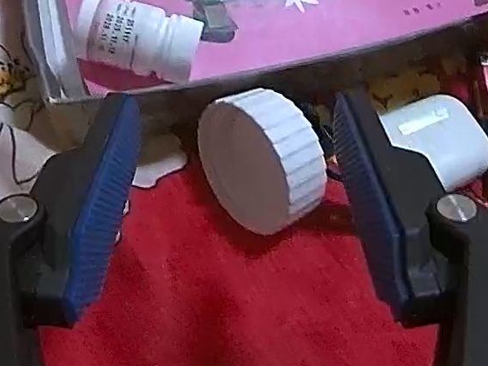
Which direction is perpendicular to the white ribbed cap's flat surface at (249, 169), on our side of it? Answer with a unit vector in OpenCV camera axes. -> x=-0.74, y=0.35, z=-0.57
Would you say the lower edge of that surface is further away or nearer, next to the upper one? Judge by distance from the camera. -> Further away.
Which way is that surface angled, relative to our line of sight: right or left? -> Left.
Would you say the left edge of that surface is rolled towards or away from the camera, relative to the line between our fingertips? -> Away.
